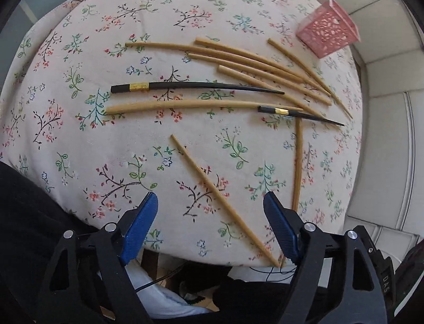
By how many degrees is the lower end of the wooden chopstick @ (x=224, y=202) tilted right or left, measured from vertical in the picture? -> 39° right
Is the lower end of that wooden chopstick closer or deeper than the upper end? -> Deeper
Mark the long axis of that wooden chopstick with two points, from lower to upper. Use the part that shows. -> (x=279, y=267) and (x=171, y=134)
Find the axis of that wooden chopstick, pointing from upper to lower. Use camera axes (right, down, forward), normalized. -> x=0.59, y=0.79, z=0.20
